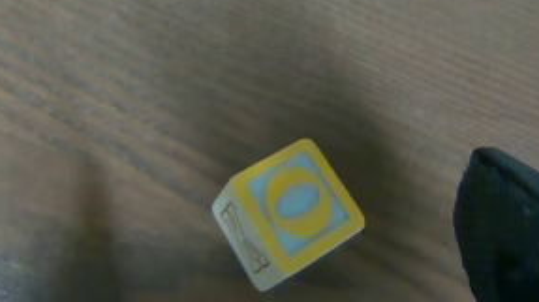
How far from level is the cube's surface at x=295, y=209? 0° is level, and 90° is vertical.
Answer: 4 deg.
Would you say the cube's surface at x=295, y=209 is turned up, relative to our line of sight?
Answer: Yes.
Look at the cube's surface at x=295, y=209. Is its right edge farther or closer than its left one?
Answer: Farther.
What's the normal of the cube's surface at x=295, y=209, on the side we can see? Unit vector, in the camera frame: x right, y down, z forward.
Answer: (0.24, -0.28, -0.93)
